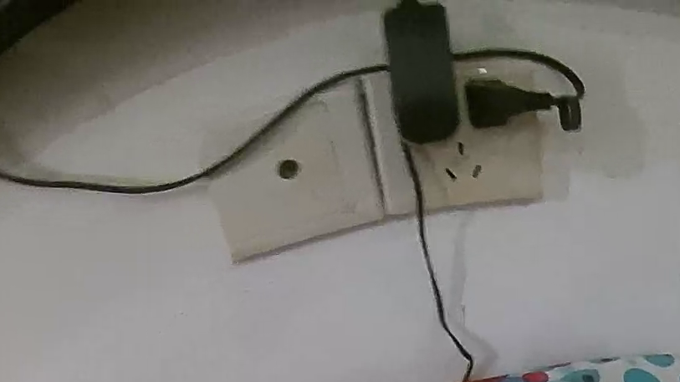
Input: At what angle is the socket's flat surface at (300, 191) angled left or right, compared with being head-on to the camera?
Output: 6 deg left
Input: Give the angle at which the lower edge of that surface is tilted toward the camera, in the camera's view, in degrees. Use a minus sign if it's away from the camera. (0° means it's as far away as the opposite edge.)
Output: -7
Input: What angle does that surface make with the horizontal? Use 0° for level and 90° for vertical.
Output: 90 deg
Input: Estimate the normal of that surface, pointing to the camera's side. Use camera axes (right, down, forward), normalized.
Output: (-0.04, 0.12, -0.99)
